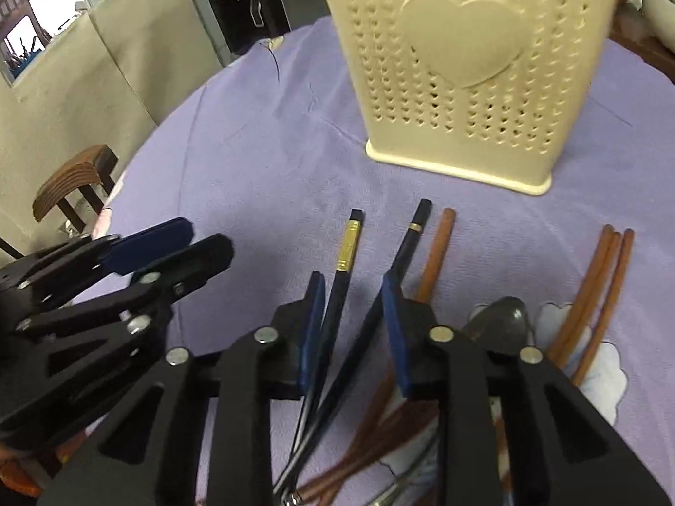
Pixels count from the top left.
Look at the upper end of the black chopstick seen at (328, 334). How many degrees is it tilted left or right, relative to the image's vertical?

14 degrees right

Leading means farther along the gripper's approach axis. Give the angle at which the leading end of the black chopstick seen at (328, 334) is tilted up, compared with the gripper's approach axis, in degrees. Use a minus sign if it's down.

43

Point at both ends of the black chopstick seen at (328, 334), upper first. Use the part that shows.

(358, 209) and (298, 456)

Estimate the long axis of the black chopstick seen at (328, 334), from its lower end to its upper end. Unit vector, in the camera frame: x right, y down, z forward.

[0.23, -0.90, 0.37]

